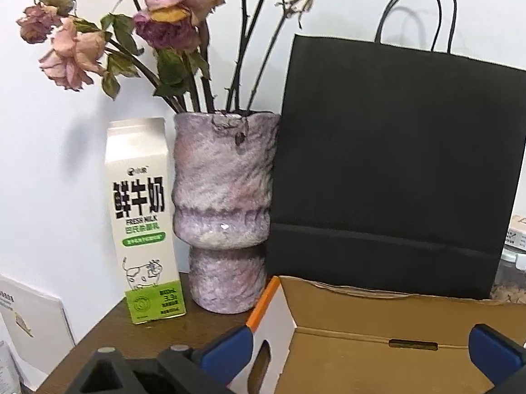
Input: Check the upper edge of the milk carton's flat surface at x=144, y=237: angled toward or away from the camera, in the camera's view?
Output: toward
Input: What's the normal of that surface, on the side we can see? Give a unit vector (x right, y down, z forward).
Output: (0.36, 0.23, -0.91)
